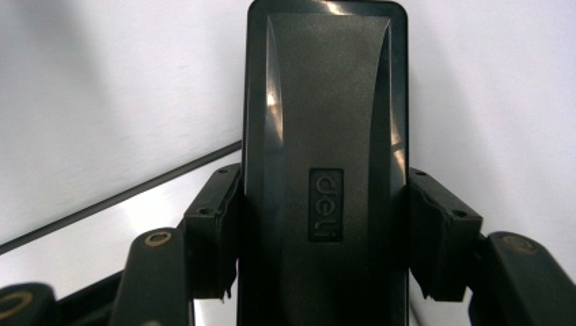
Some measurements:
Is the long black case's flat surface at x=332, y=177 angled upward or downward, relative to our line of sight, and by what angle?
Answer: up by 1°
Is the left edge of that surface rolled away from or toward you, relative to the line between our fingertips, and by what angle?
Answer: 0°
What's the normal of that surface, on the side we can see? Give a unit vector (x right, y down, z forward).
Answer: [0.01, -0.06, -1.00]
